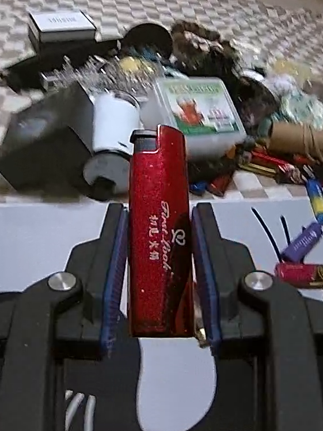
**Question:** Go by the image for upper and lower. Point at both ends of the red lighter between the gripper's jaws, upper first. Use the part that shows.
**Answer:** (x=159, y=125) and (x=163, y=337)

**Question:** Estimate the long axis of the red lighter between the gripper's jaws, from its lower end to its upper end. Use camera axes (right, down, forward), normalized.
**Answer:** x=-0.02, y=-0.95, z=0.31

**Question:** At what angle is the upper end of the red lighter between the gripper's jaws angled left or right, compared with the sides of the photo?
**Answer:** 1 degree left

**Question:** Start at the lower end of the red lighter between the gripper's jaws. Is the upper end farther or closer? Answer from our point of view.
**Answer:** farther

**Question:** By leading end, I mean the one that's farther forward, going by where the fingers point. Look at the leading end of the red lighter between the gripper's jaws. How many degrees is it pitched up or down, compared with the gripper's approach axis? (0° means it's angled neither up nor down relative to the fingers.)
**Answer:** 42 degrees up

